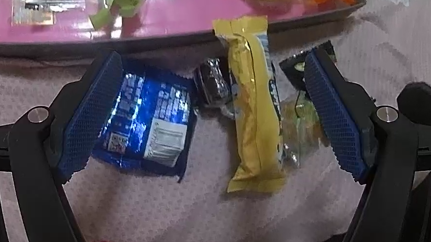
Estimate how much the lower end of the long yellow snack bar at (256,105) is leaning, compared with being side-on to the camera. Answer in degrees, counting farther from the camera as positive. 1
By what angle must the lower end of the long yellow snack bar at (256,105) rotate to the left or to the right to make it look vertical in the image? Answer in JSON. {"turn": "left", "degrees": 6}
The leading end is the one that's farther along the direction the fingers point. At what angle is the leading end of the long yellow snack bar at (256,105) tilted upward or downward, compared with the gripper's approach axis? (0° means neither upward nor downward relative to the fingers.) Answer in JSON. {"direction": "up", "degrees": 50}
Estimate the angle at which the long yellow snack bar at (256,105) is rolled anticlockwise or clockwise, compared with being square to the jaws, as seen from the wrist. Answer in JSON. {"direction": "anticlockwise", "degrees": 6}
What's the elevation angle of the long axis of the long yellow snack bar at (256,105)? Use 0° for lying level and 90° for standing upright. 4°
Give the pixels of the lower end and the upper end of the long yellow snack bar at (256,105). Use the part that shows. (264,193) and (247,16)
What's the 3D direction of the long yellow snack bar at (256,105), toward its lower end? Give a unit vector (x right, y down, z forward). [0.08, 1.00, 0.06]
